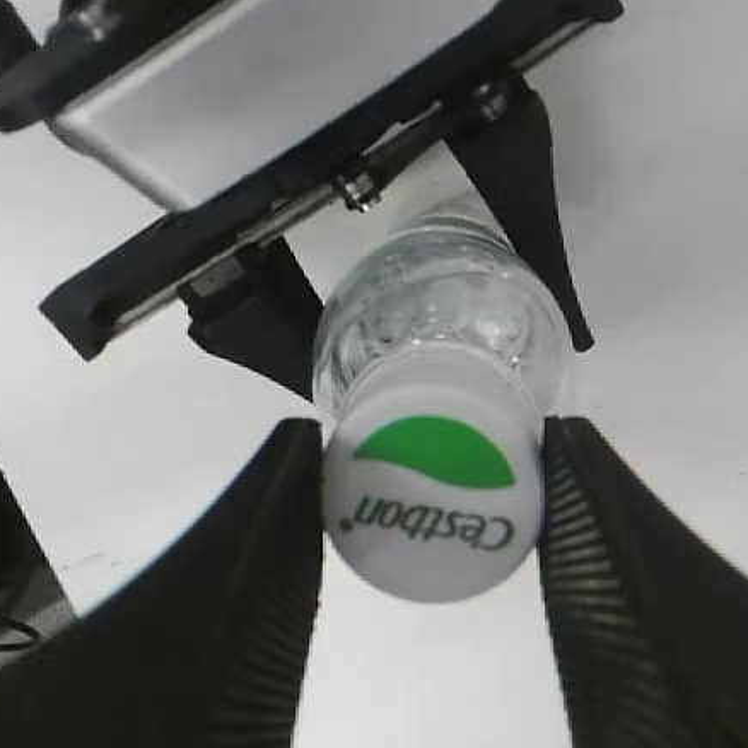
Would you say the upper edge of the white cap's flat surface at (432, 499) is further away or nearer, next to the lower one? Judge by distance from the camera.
nearer
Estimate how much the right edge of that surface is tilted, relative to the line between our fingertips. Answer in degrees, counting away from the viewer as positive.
-7
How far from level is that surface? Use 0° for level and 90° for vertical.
4 degrees
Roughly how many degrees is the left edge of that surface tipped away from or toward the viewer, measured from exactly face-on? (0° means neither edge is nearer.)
6 degrees away
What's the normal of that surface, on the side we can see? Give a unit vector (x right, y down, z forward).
x=-0.17, y=0.24, z=-0.96
